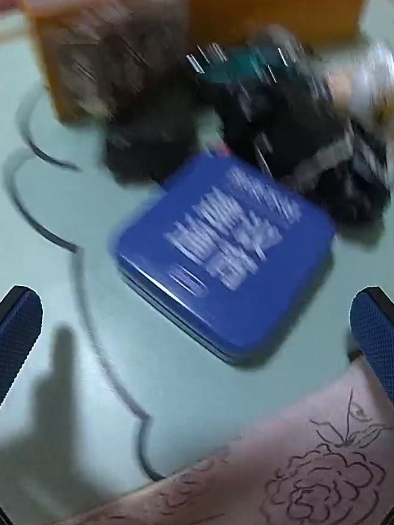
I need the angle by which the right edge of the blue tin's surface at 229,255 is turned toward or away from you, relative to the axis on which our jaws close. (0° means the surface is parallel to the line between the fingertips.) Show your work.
Normal (right, down, forward): x=0.04, y=-0.43, z=-0.90
Line between the fingertips: x=1.00, y=0.00, z=0.02
Result: 1° away from me

